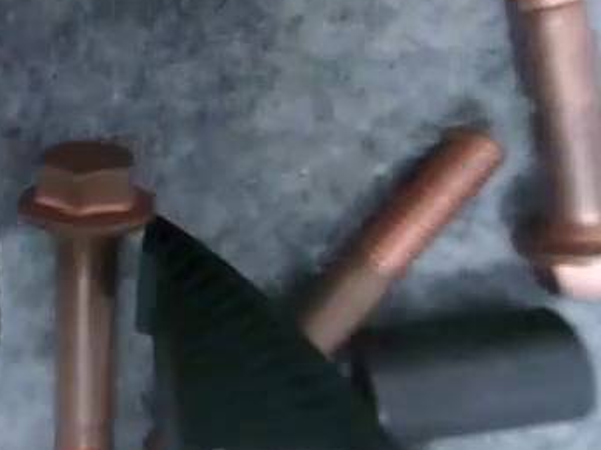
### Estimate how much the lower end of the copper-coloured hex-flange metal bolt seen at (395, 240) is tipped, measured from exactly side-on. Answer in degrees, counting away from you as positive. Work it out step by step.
Ends: lower (309, 340); upper (485, 134)
Axis, upper to lower (right, down, forward): (-0.63, 0.77, -0.05)
Result: -6

